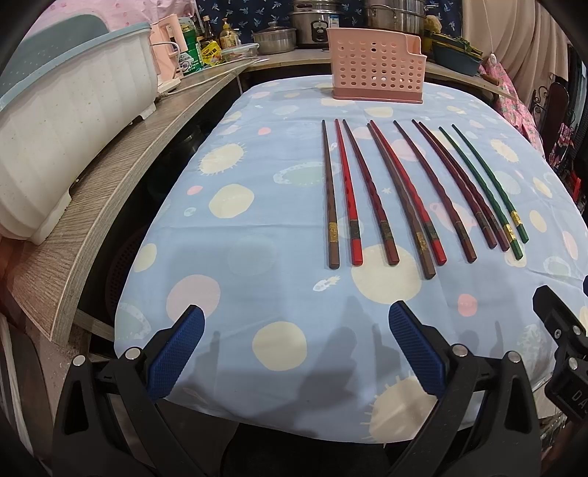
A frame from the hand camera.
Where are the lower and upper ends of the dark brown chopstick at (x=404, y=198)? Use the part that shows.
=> (x=431, y=278) and (x=368, y=123)
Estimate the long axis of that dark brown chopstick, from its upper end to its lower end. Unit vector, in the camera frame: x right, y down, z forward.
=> [-0.03, 0.81, -0.59]
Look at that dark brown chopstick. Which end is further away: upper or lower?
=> upper
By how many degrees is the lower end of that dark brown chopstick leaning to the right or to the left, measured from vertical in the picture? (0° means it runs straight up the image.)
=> right by 22°
